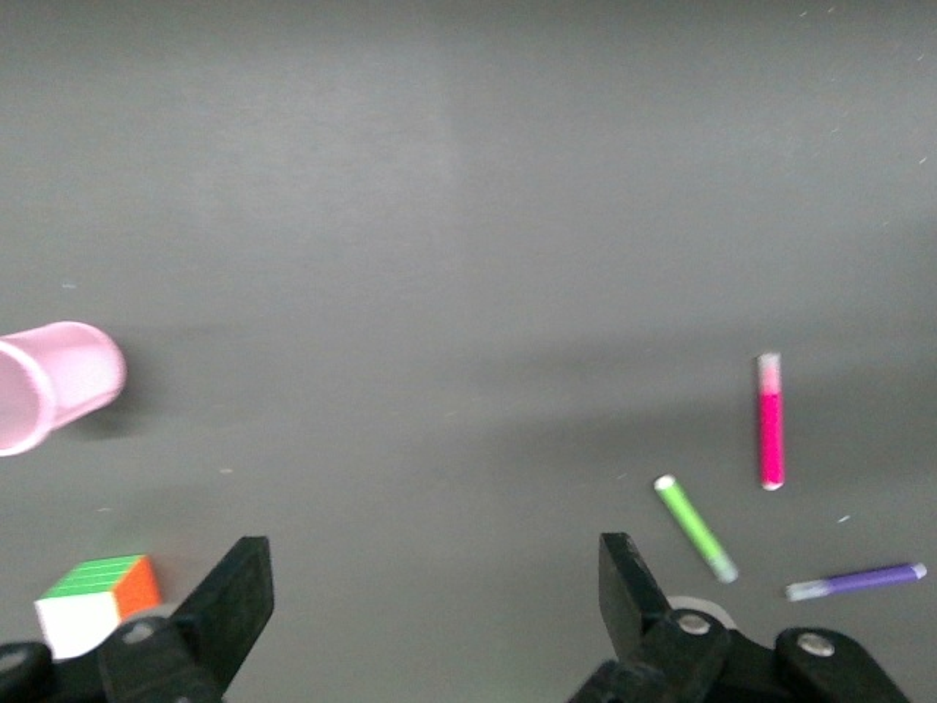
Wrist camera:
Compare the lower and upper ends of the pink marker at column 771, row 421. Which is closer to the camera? The upper end
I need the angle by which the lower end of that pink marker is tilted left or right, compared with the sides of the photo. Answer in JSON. {"direction": "right", "degrees": 2}
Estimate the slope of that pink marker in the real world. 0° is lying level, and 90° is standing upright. 1 deg
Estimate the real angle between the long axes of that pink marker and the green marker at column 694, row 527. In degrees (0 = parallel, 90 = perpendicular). 29 deg
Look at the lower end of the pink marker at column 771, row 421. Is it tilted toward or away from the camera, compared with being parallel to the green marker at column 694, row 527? Toward
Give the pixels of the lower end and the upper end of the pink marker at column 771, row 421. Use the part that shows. column 773, row 490 and column 769, row 353
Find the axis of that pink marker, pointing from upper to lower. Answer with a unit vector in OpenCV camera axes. x=0.13, y=0.98, z=0.17
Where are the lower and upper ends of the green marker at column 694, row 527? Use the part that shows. column 732, row 581 and column 659, row 478
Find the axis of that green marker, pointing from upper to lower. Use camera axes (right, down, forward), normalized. x=0.59, y=0.78, z=0.19
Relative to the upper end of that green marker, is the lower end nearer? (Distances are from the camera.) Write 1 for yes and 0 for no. 0
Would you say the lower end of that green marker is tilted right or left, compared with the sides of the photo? Right
